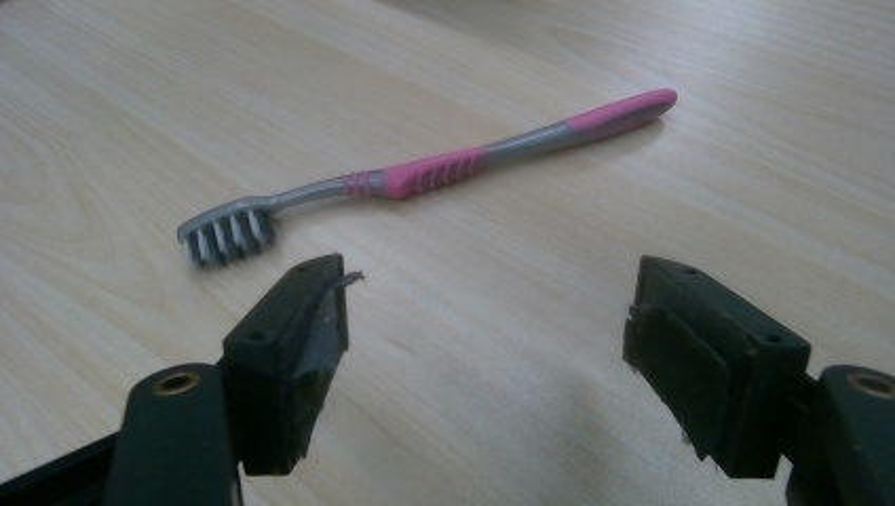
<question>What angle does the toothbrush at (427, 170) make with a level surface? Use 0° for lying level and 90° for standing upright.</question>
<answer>0 degrees.</answer>
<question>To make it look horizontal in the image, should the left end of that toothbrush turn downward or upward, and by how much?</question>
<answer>Turn it 15 degrees up.</answer>
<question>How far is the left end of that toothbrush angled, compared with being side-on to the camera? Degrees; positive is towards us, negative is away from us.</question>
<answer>7</answer>
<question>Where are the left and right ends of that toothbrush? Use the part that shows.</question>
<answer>(177, 236) and (678, 105)</answer>
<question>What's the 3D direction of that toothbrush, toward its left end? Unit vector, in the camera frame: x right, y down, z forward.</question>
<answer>[-0.96, 0.27, -0.09]</answer>
